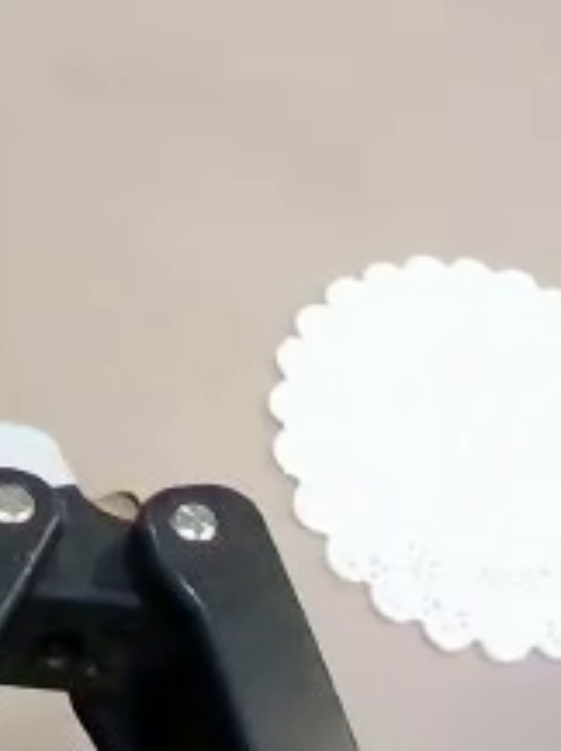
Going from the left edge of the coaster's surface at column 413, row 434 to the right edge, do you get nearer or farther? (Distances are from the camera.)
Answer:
farther
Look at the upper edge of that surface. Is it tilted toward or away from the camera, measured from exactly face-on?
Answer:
away from the camera
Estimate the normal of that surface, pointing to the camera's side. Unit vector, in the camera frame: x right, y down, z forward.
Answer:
[0.29, -0.65, -0.70]
